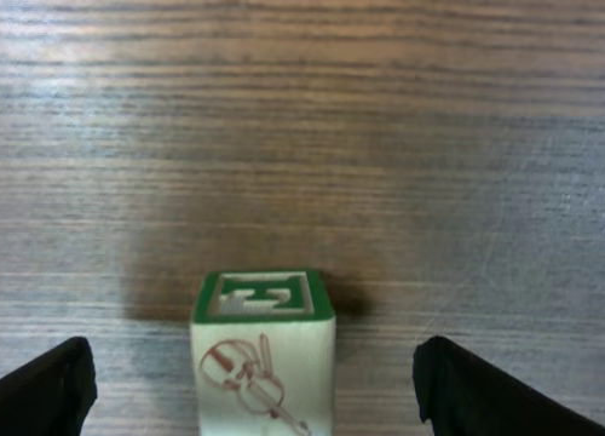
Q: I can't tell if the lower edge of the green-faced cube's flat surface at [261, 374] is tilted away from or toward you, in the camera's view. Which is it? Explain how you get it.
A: Normal (right, down, forward): x=0.09, y=0.23, z=-0.97
Result: Away.
